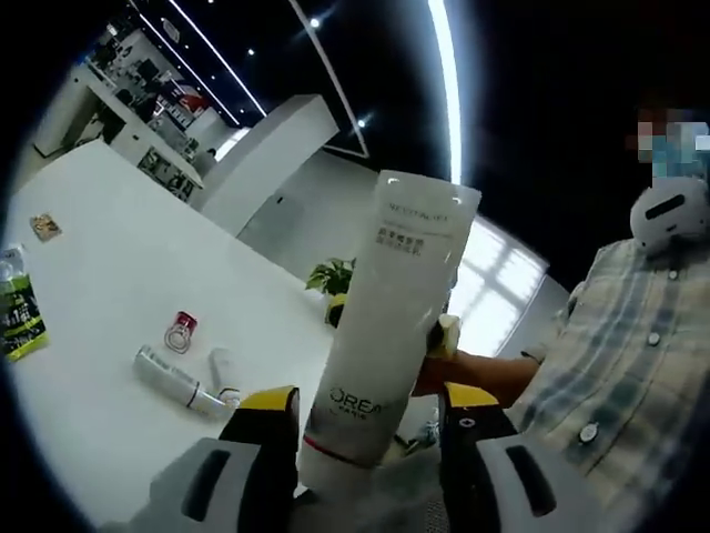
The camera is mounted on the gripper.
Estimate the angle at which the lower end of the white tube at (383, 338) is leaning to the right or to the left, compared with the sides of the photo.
19° left
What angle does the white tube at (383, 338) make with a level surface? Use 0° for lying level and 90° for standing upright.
68°
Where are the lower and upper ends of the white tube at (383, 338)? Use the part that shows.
(321, 494) and (434, 176)
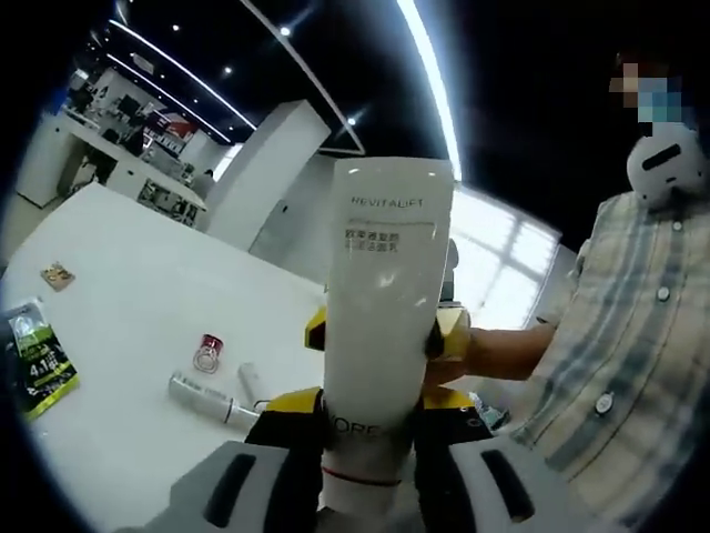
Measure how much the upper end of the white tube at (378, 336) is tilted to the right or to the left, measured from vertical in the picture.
7° right
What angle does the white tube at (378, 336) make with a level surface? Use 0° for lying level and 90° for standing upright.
64°
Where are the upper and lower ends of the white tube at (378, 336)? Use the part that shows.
(395, 154) and (353, 513)
